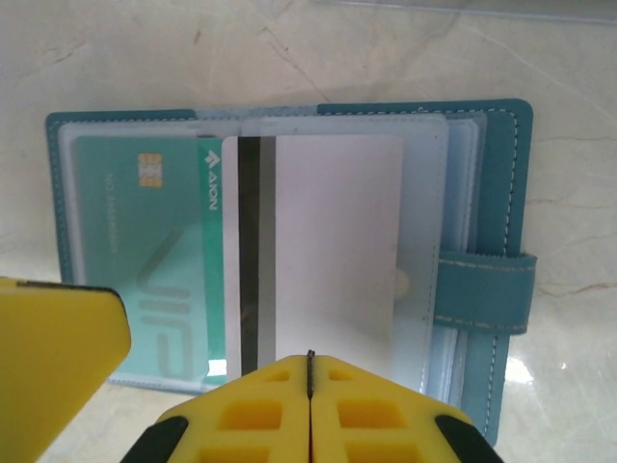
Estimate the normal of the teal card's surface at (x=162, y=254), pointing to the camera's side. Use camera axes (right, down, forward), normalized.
[-0.26, 0.16, -0.95]

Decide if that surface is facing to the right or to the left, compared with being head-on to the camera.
to the left

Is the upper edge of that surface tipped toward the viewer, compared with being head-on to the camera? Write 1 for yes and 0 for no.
1

